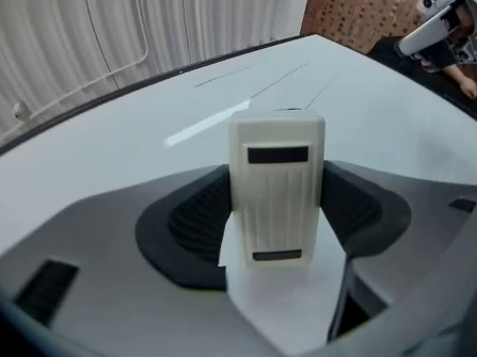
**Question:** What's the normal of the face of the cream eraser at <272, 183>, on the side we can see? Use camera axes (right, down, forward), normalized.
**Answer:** (-0.21, 0.50, -0.84)

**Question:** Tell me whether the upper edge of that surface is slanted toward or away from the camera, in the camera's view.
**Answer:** toward

